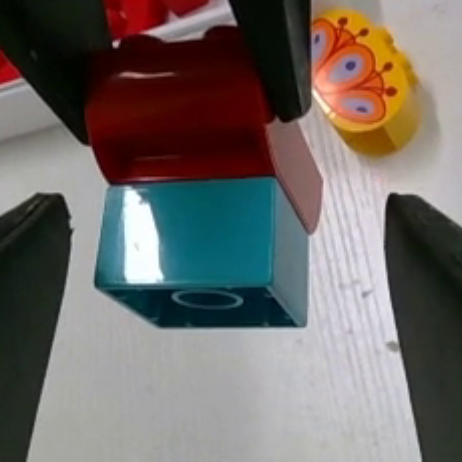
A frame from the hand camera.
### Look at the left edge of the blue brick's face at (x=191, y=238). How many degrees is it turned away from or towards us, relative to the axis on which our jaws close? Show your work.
Normal (right, down, forward): [-0.27, -0.24, -0.93]
Line between the fingertips: [1.00, -0.01, -0.03]
Result: 14° away from us

